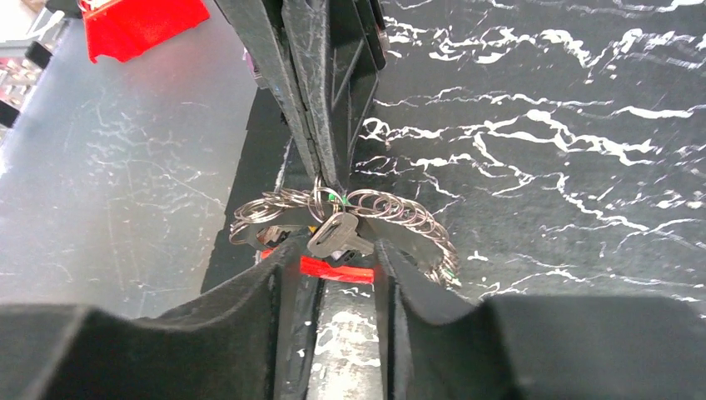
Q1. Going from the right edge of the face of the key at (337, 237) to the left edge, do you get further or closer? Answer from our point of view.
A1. Closer

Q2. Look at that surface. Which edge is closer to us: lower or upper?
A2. Upper

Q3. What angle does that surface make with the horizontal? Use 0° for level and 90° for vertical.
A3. 66 degrees

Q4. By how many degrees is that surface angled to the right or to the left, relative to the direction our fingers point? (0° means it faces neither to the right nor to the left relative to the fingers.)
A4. 7 degrees right

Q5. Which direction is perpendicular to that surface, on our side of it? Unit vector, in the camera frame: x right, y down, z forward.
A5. [0.13, 0.64, -0.76]

